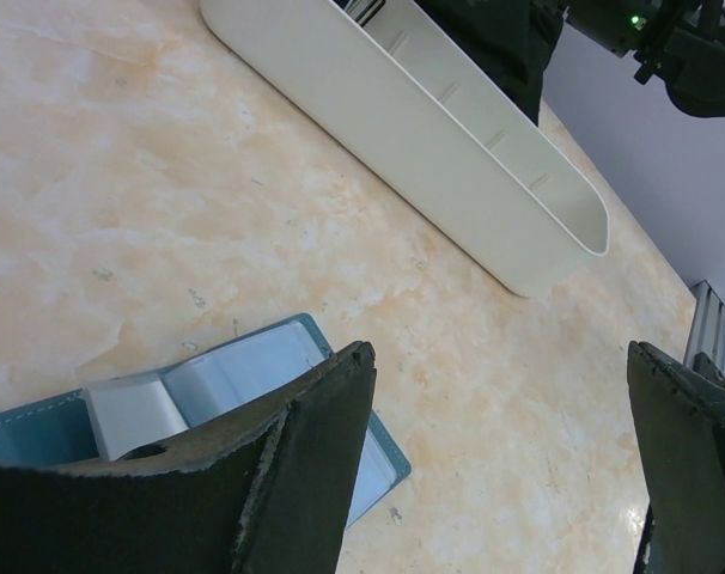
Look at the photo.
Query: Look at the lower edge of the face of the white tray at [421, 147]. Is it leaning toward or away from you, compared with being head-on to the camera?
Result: Away from me
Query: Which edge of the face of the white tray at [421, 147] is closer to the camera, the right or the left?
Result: The right edge
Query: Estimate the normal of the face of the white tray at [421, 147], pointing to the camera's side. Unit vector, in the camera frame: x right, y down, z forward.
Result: (-0.40, 0.65, -0.64)
